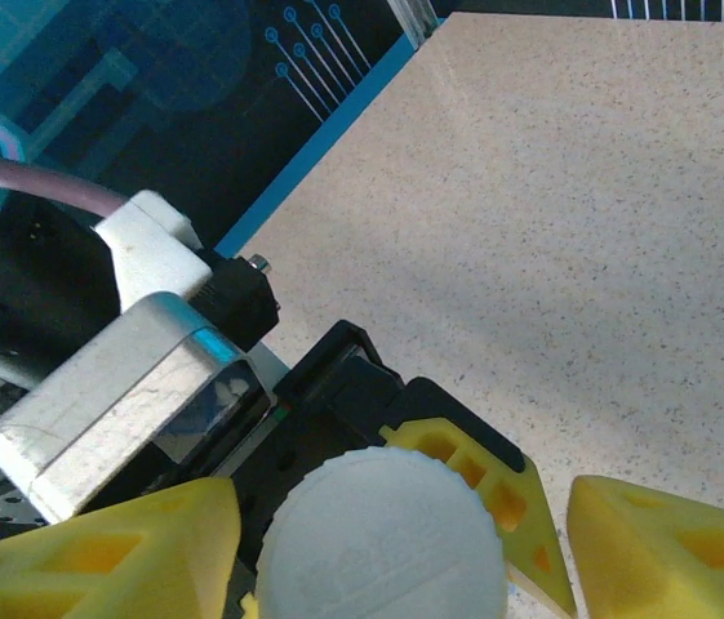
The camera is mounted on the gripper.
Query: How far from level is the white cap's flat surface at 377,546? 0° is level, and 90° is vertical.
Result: 28°
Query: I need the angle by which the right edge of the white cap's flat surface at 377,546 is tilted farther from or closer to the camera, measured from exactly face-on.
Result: closer by 3°
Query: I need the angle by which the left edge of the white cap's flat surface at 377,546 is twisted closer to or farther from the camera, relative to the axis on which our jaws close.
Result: farther by 1°
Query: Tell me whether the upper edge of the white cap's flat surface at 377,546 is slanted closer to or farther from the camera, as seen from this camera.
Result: farther
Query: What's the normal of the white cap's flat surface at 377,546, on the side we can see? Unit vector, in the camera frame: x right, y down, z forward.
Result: (-0.08, -0.60, -0.80)
